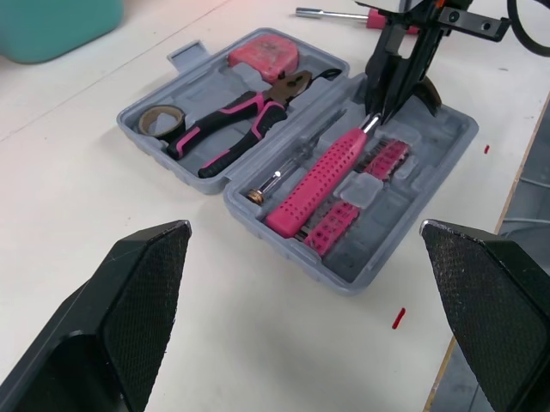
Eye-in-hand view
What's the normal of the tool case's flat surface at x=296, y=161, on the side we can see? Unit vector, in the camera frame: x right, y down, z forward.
x=-0.03, y=-0.51, z=-0.86
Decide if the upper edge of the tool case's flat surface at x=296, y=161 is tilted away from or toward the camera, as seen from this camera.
Away from the camera
